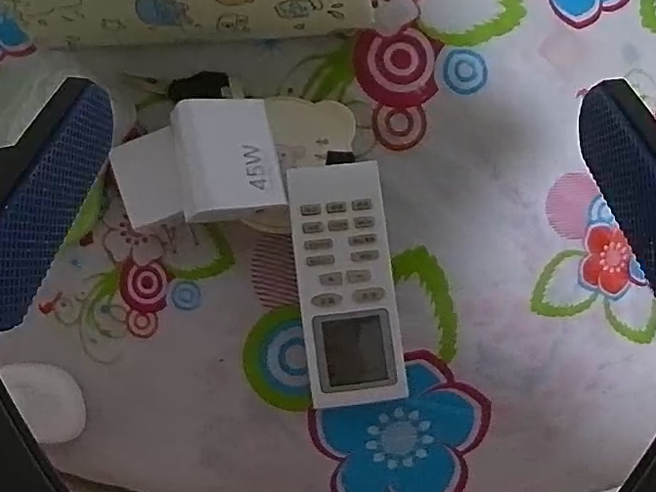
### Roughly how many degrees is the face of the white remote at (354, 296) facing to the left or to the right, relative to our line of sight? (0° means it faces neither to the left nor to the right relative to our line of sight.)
To the right by 3°

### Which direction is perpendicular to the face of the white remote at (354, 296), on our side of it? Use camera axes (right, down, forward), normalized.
x=0.01, y=0.02, z=-1.00

